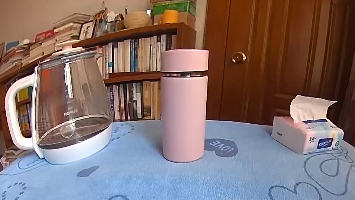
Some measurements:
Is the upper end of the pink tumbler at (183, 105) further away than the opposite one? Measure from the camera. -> No
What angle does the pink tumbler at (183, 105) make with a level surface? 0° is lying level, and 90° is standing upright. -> 90 degrees
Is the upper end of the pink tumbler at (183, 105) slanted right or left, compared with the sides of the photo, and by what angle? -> Right by 2 degrees
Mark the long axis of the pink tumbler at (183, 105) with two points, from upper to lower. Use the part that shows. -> (186, 48) and (182, 162)
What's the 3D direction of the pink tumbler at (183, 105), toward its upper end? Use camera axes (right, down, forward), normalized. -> (0.01, -0.98, -0.20)
